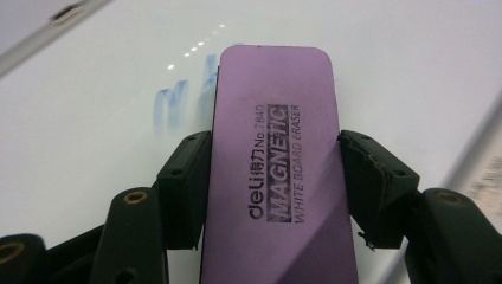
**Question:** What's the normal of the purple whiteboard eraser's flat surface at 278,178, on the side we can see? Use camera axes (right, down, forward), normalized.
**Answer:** x=0.01, y=-0.38, z=-0.92

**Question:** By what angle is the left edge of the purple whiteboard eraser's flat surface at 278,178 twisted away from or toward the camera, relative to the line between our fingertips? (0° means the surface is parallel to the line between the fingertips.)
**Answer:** toward by 1 degree

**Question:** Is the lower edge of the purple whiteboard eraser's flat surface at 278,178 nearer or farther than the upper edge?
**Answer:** nearer

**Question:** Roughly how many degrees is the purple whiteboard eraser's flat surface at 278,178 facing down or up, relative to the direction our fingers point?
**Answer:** up by 40 degrees

